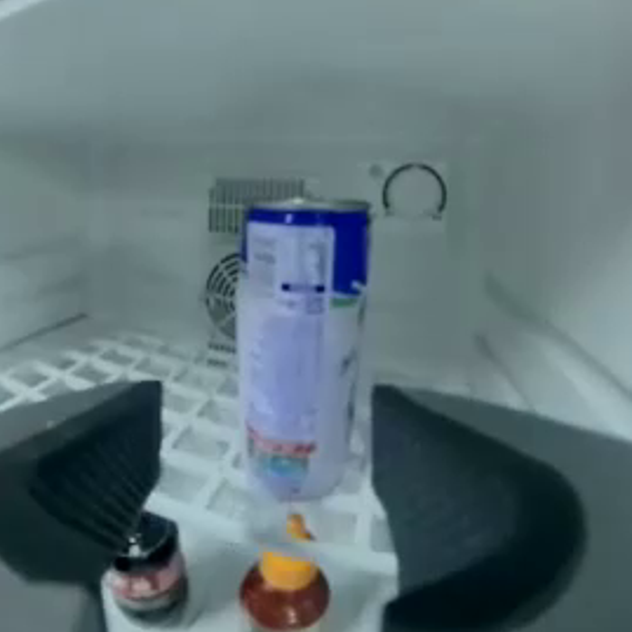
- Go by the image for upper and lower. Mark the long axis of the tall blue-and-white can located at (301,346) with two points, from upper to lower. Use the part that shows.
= (302,203) and (295,502)
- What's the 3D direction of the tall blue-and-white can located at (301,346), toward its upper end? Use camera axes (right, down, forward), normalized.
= (0.03, -0.94, -0.34)
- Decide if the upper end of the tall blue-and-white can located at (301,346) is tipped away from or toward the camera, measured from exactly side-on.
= toward
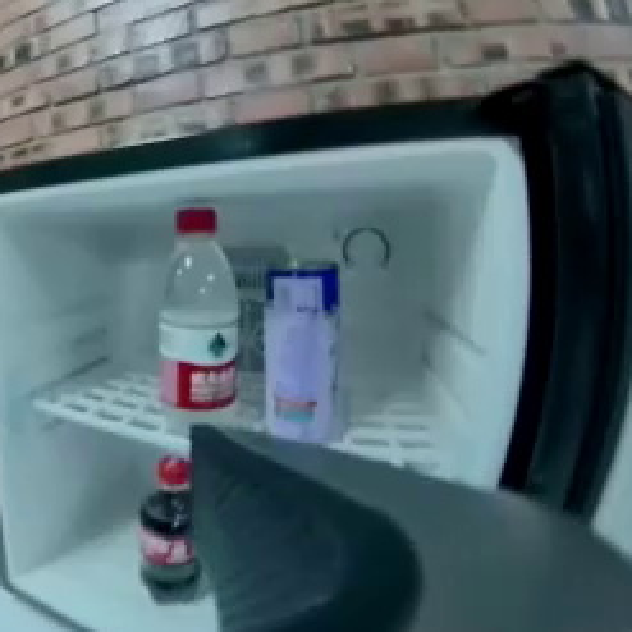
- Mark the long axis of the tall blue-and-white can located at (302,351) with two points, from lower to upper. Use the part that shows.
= (297,440) and (301,264)
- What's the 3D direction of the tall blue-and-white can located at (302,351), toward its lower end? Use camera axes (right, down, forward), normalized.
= (0.00, 0.99, 0.16)
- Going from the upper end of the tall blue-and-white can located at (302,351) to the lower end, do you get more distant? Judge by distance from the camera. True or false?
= true
